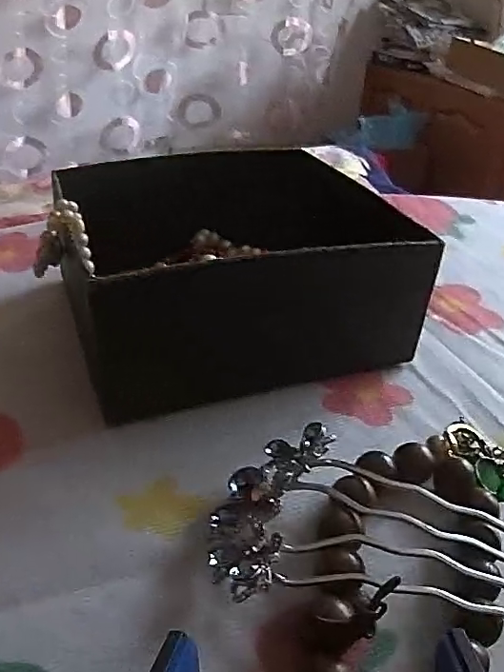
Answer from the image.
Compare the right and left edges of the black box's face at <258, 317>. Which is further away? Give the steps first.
Normal (right, down, forward): (0.37, 0.52, -0.77)
Result: right
